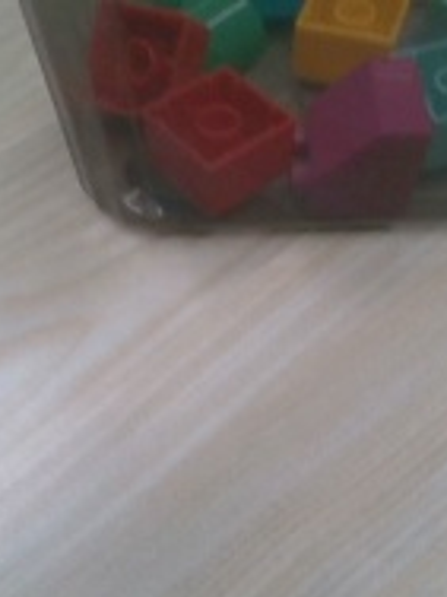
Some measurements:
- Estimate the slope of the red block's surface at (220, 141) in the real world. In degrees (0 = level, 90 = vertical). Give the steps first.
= Normal (right, down, forward): [0.03, 0.83, -0.55]
Up: [0.00, -0.62, -0.79]
Result: 86°
